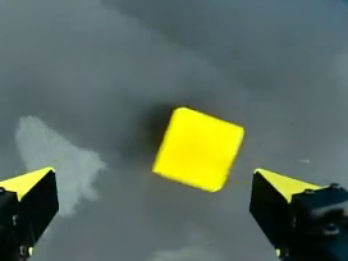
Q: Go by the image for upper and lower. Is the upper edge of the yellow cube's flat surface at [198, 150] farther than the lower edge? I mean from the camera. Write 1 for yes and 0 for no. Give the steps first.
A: Normal (right, down, forward): (-0.01, 0.07, -1.00)
Result: 0
